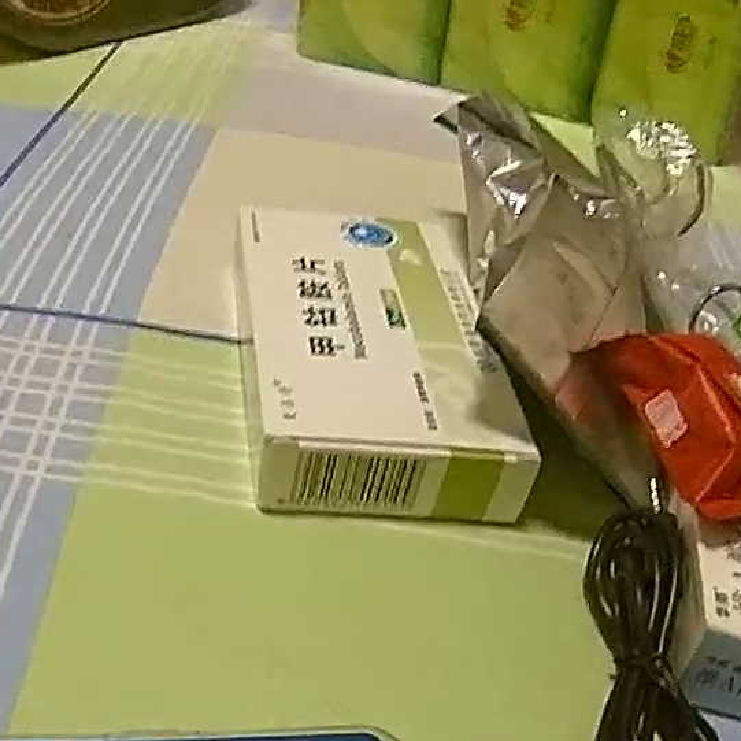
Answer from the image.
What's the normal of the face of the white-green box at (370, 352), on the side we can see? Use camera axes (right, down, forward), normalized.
(0.17, -0.79, -0.59)
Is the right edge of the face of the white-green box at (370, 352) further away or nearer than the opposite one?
Further away
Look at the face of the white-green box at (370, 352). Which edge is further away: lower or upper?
Upper
